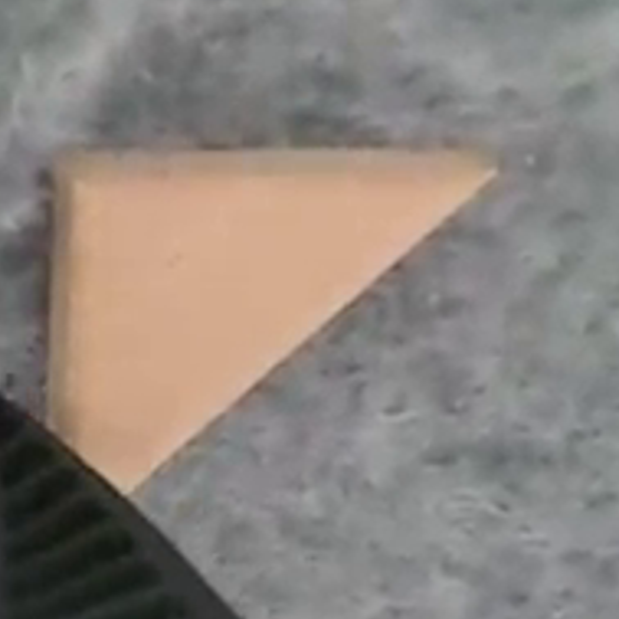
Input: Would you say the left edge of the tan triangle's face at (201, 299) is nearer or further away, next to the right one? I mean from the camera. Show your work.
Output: Normal (right, down, forward): (0.34, 0.37, -0.87)
Result: Nearer
